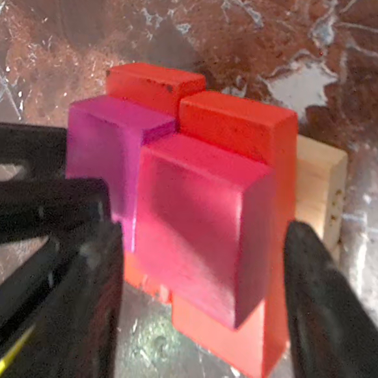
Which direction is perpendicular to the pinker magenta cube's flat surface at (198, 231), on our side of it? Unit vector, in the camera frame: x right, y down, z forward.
(-0.61, 0.29, -0.74)
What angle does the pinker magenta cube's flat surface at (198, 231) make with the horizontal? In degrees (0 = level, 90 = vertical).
2 degrees
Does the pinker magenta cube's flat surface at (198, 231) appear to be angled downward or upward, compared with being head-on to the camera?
down
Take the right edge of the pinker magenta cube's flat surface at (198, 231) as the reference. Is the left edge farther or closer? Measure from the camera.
farther
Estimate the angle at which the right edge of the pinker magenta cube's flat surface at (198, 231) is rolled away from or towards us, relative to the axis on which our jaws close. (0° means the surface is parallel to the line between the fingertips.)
37 degrees towards
